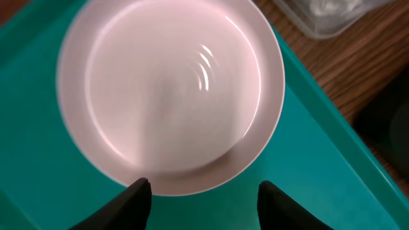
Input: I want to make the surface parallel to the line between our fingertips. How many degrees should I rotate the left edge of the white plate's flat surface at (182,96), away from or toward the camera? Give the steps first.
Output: Normal (right, down, forward): [-0.03, 0.06, -1.00]
Line between the fingertips: [1.00, 0.01, 0.00]
Result: Turn it 1 degree toward the camera.
